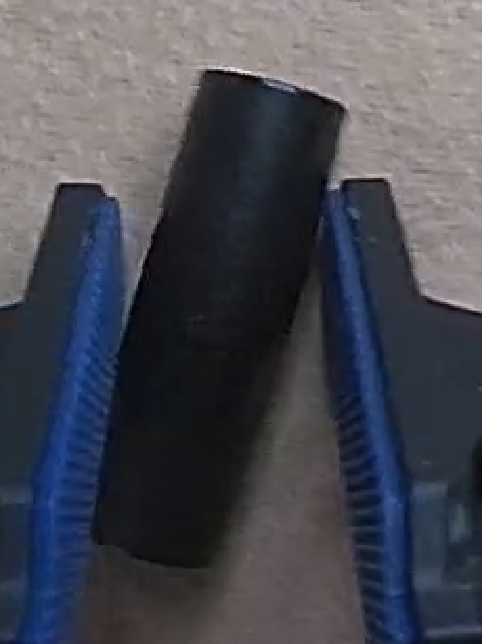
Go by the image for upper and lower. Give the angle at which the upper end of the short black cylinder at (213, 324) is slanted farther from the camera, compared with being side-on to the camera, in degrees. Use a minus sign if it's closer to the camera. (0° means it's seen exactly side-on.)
-5
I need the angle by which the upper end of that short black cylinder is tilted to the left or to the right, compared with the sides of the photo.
To the right by 15°
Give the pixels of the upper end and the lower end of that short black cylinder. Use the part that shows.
(278, 82) and (146, 563)
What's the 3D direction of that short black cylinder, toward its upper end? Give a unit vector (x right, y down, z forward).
x=0.26, y=-0.96, z=-0.08
